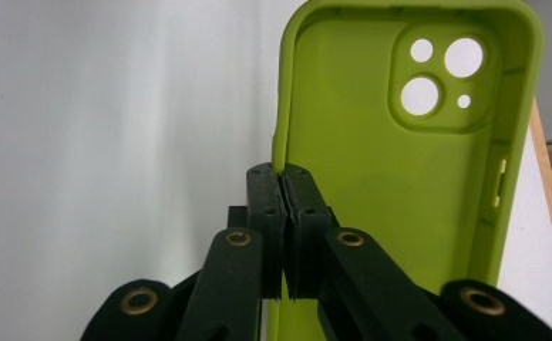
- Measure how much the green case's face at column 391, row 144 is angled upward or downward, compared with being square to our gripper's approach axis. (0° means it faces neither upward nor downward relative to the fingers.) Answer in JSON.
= {"direction": "up", "degrees": 9}
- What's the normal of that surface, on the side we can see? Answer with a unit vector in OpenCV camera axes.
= (0.01, 0.16, -0.99)
